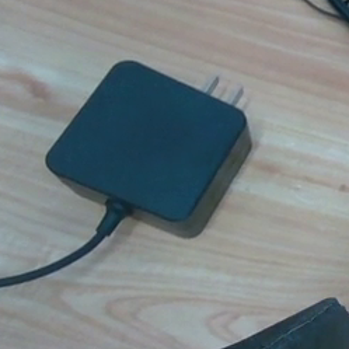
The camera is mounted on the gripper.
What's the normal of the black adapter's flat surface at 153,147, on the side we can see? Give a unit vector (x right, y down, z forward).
[-0.18, -0.35, -0.92]
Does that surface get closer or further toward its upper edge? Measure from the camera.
Further.
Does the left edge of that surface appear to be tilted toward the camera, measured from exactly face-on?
Nope.
